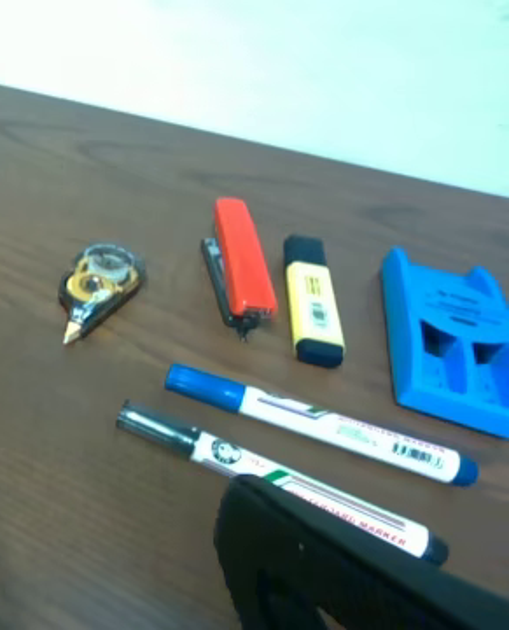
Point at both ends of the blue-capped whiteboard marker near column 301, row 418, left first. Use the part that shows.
column 167, row 374 and column 477, row 476
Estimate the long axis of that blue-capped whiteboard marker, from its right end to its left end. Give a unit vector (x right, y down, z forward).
x=-0.94, y=-0.30, z=-0.14
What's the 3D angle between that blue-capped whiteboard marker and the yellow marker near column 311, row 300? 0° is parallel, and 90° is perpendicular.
83 degrees
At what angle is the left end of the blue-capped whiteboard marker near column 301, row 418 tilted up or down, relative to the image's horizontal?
18 degrees up
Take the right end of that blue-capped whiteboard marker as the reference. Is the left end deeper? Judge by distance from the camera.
no
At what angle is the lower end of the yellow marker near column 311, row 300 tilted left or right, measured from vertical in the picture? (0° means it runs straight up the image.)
9 degrees right
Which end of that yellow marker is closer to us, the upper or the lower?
lower
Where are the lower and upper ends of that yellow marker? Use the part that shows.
column 322, row 367 and column 301, row 233
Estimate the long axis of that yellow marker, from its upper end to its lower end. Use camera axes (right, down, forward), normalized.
x=0.03, y=0.67, z=-0.75
